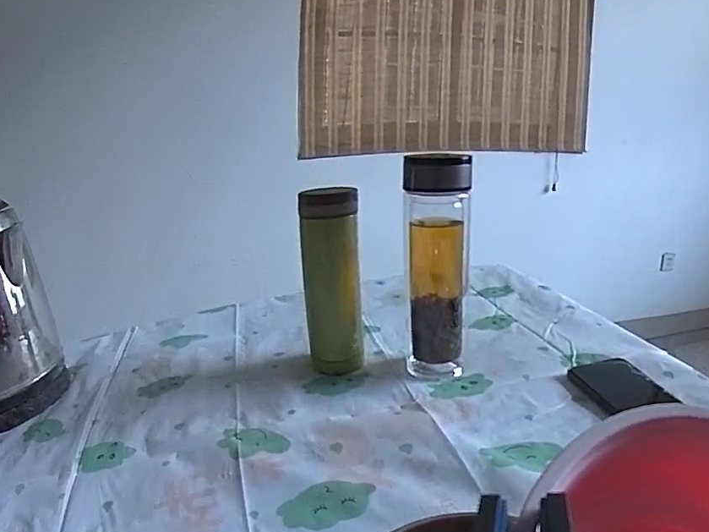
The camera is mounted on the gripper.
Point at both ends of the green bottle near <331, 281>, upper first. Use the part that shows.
<327, 187> and <339, 374>
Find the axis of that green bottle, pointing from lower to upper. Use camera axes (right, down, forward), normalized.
(-0.05, -0.97, -0.24)
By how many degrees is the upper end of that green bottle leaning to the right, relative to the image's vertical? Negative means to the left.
-4
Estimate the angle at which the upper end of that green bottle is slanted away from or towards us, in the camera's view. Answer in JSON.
{"direction": "towards", "degrees": 16}
